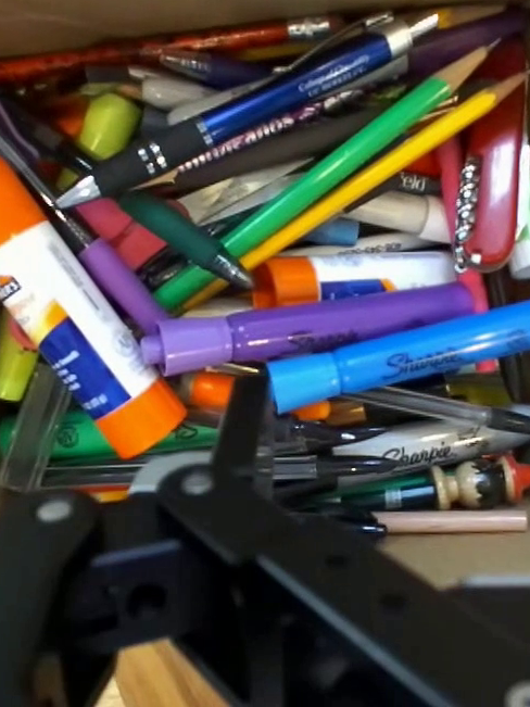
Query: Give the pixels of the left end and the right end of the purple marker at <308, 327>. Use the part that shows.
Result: <142, 356> and <472, 299>
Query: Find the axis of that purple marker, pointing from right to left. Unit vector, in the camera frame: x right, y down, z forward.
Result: [-0.94, 0.17, -0.29]
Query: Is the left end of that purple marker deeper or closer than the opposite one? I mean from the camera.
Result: closer
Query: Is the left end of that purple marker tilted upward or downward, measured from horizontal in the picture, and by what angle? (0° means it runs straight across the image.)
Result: 10 deg down
